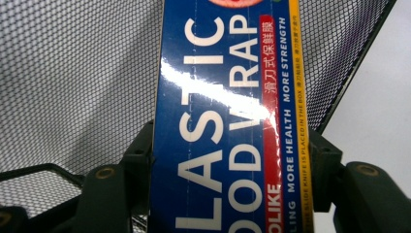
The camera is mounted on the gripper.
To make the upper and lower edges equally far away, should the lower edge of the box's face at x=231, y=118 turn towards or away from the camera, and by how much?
turn it away from the camera by 10 degrees

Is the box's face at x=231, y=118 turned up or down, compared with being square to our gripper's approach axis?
up

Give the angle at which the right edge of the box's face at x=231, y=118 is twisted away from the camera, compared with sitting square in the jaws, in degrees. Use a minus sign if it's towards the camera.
-6

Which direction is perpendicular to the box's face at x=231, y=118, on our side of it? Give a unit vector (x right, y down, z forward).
x=-0.10, y=-0.18, z=-0.98

